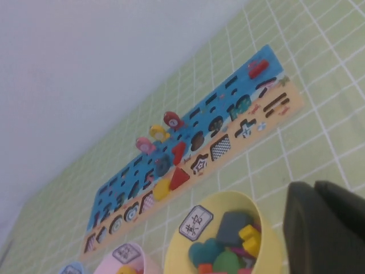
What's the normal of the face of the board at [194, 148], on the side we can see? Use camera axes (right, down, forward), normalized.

x=-0.72, y=-0.54, z=-0.44

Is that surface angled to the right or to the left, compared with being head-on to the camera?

left

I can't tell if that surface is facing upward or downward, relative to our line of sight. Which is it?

up

